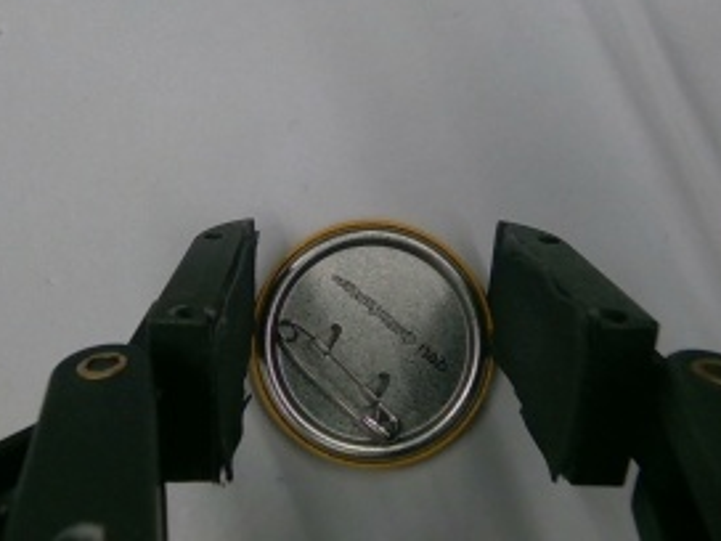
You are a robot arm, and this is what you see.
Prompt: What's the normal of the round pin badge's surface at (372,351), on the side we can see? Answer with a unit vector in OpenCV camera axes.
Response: [0.06, -0.23, -0.97]

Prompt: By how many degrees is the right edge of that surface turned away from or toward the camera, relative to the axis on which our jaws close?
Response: toward by 1°

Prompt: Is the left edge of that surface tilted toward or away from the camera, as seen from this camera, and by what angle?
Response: toward by 5°

